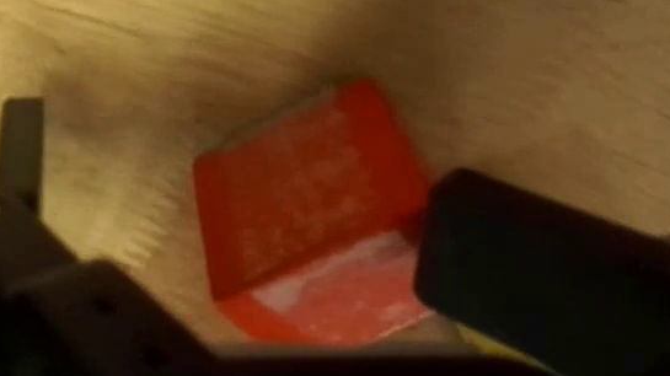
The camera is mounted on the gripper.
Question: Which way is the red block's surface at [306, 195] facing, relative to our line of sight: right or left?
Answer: Left.

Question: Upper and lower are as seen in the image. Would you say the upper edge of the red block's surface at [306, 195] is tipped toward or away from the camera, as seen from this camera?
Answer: Away.

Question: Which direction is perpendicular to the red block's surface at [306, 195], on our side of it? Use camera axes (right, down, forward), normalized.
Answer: x=-0.37, y=-0.55, z=-0.75

